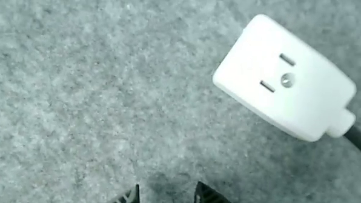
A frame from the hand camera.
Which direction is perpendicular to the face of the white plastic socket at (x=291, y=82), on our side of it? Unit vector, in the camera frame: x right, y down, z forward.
(-0.01, -0.03, -1.00)
